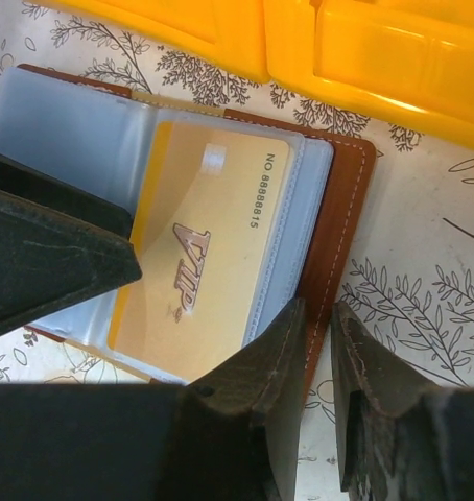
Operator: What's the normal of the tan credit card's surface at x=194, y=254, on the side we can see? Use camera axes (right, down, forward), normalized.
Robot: [-0.44, -0.04, -0.90]
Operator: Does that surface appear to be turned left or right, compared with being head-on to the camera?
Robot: left
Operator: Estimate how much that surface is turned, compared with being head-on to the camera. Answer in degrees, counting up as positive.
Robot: 2
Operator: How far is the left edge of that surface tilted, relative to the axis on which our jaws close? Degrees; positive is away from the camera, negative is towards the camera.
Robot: 15
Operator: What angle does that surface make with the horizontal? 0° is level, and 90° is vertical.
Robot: 0°
